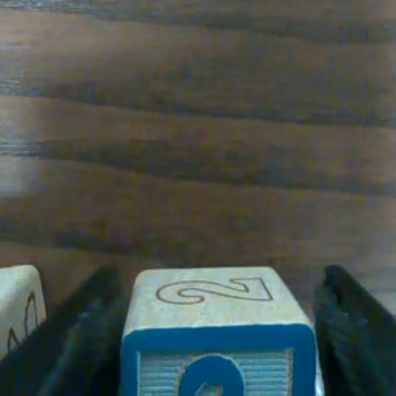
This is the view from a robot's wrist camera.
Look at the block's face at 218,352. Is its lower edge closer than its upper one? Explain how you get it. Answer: Normal (right, down, forward): [0.04, 0.17, -0.98]
Result: no
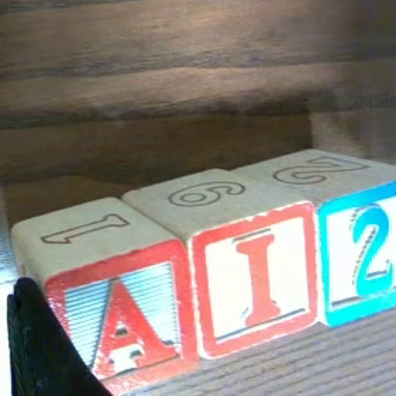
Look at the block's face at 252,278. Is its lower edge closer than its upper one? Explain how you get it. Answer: Normal (right, down, forward): [0.55, 0.22, -0.81]
Result: no
